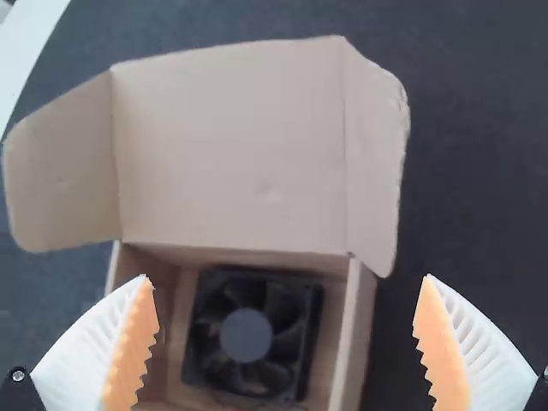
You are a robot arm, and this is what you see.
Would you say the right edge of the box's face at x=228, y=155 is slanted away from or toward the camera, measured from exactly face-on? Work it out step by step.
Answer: Normal (right, down, forward): [-0.32, 0.18, -0.93]
Result: Toward
